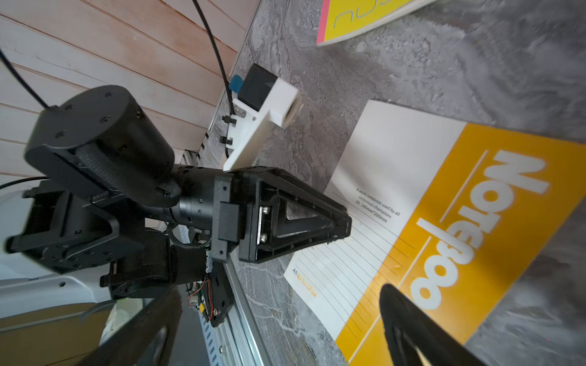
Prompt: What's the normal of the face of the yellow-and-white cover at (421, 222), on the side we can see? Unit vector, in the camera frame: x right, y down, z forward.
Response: [-0.68, -0.14, -0.72]

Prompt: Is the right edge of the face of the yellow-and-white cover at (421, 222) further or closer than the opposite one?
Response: closer

